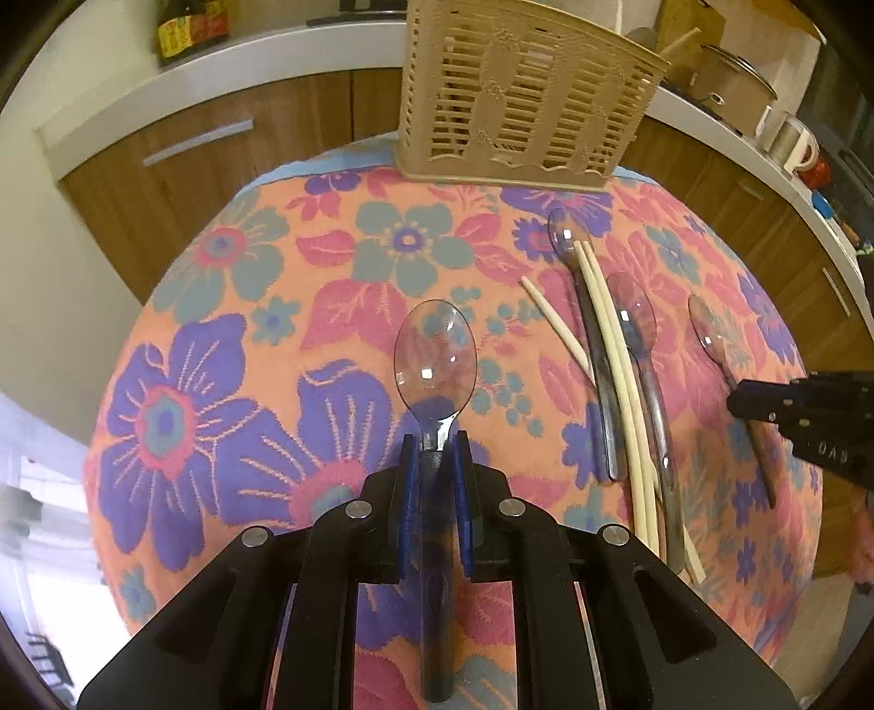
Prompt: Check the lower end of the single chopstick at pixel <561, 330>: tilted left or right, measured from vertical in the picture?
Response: Right.

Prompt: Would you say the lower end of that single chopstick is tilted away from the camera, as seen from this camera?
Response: No.

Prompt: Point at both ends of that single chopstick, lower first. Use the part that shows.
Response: <598, 385> and <522, 277>

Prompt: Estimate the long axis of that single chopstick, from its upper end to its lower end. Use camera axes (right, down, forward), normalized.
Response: x=0.46, y=0.81, z=-0.37

